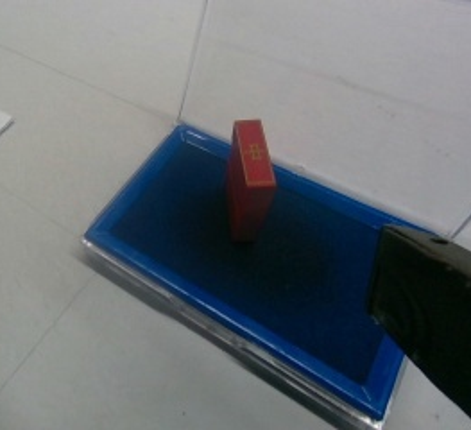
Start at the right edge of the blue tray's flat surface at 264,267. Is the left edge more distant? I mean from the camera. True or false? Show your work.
Normal (right, down, forward): x=0.14, y=-0.53, z=-0.84
Result: false
